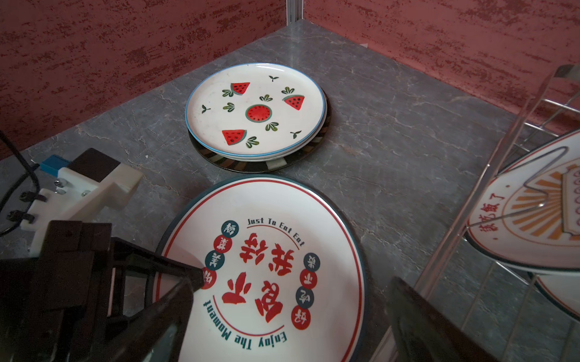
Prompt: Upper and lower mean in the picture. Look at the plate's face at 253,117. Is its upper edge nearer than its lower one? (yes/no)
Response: no

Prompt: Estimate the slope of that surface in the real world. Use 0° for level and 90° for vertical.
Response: 3°

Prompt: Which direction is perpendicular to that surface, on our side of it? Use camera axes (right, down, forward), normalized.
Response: (0.02, -0.56, -0.83)

